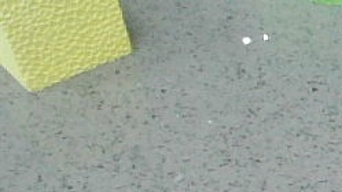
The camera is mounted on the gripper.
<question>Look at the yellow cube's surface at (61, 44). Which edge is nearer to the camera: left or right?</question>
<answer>left</answer>
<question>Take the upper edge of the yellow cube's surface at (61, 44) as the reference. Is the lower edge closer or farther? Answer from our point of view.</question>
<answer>farther</answer>
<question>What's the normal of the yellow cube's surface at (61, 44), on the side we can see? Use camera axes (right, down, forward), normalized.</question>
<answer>[0.51, 0.46, -0.73]</answer>
